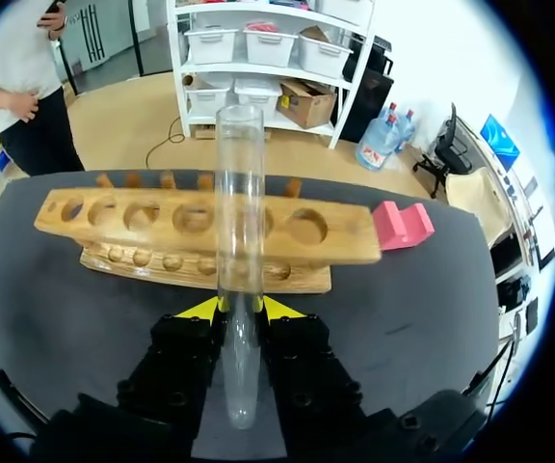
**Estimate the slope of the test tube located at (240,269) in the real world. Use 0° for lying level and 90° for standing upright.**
27°

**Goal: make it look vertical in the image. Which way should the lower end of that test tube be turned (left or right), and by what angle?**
0°

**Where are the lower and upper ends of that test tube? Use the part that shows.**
(241,428) and (242,105)

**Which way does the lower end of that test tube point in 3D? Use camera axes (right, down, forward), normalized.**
(0.00, 1.00, -0.01)

